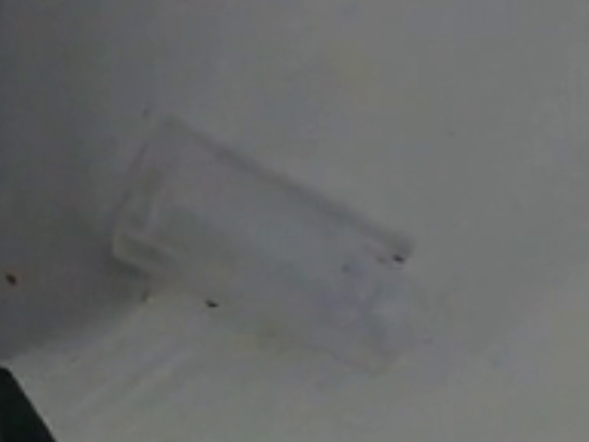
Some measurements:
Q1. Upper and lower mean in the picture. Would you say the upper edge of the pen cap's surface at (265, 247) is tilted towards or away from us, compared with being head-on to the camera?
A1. towards us

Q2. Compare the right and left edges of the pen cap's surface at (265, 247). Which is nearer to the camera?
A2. the left edge

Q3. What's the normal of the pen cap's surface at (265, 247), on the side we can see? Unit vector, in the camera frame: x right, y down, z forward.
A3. [0.31, 0.47, -0.82]

